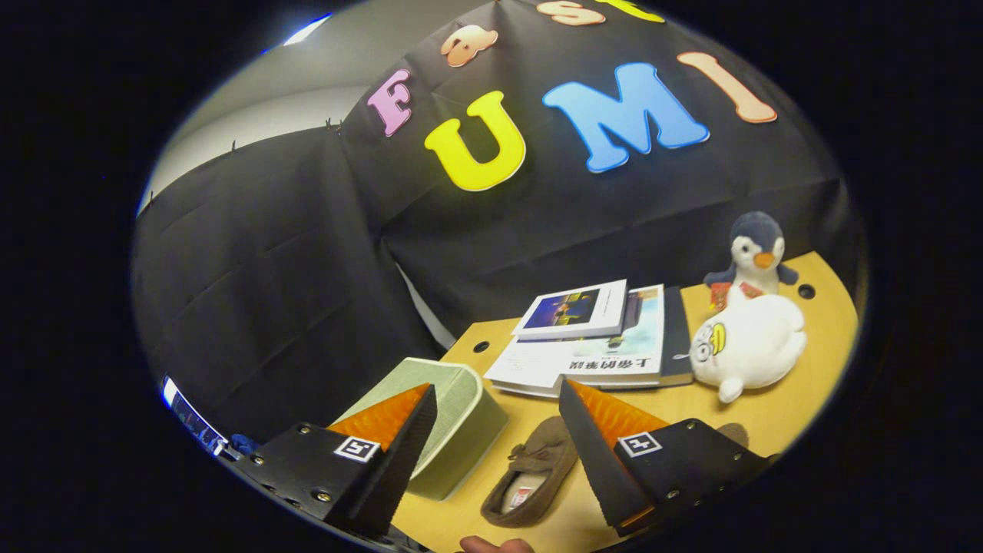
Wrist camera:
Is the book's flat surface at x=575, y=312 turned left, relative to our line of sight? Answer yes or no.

yes

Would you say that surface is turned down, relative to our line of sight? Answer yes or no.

no

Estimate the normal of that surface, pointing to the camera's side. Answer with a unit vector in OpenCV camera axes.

x=-0.50, y=-0.83, z=-0.27

